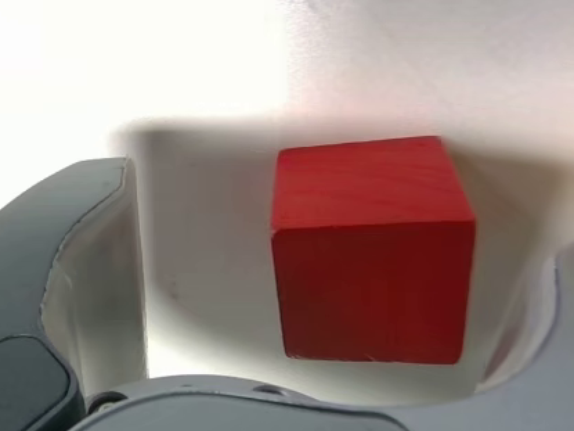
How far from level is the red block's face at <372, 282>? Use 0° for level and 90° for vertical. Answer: 5°.
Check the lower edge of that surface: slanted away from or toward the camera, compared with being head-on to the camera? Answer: Away from the camera.
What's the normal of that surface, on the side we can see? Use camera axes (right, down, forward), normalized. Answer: [-0.02, 0.46, -0.89]
